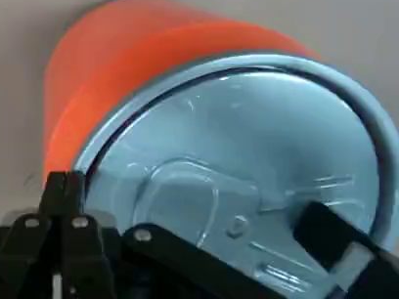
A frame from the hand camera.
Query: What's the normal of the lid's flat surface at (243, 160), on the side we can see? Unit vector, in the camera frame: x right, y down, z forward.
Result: x=0.36, y=0.41, z=-0.84
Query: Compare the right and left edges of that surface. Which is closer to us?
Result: Left.
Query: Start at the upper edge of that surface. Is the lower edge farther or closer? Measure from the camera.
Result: Farther.
